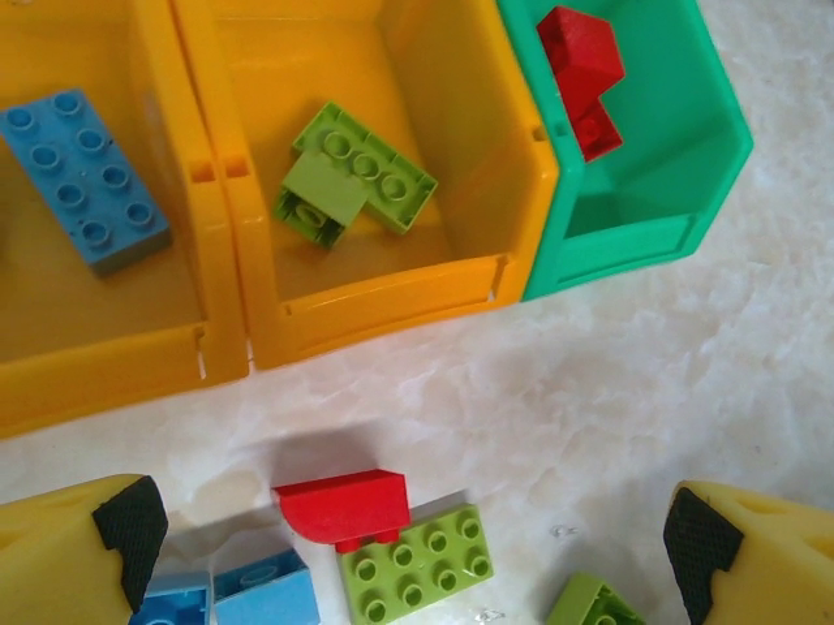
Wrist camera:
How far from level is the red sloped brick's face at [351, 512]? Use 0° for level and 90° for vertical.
1°
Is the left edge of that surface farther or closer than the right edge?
Closer
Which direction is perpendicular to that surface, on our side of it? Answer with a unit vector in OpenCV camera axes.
[0.37, -0.22, -0.90]
